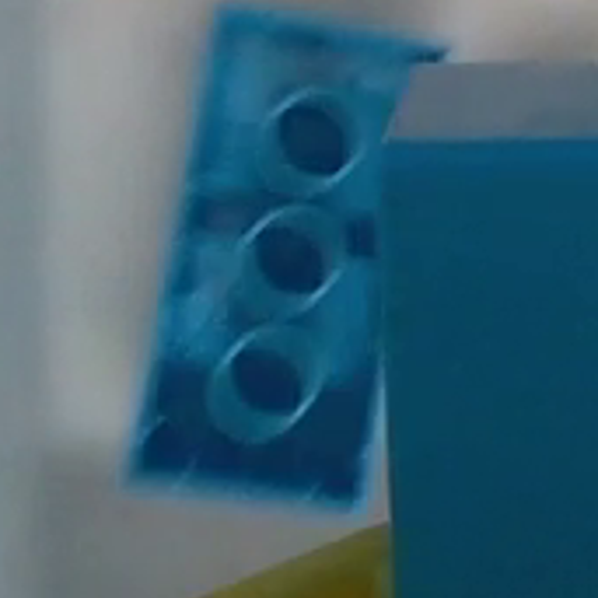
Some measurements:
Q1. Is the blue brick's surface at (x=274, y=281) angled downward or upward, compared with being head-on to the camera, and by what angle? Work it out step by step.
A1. Normal (right, down, forward): x=-0.03, y=0.09, z=-1.00
Result: 4 deg down.

